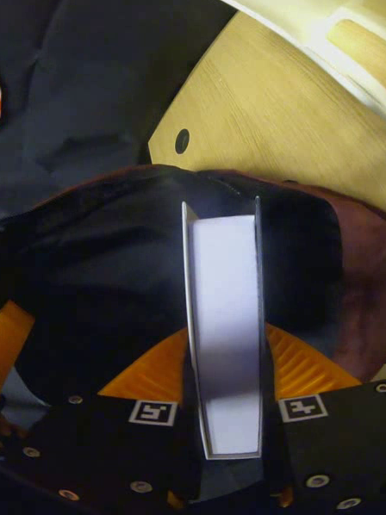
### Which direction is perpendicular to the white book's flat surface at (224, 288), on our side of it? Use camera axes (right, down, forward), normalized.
[-0.18, 0.03, -0.98]

